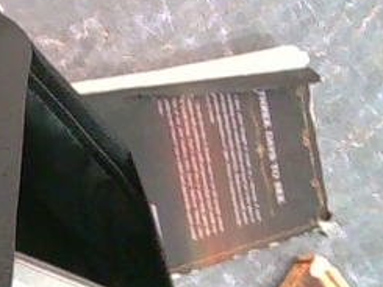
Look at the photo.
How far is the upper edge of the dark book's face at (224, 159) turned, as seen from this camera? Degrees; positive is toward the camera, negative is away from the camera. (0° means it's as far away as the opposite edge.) -2
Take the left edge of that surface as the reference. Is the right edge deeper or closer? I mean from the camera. deeper
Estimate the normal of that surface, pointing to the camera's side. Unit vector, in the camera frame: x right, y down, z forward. (0.64, -0.05, -0.76)
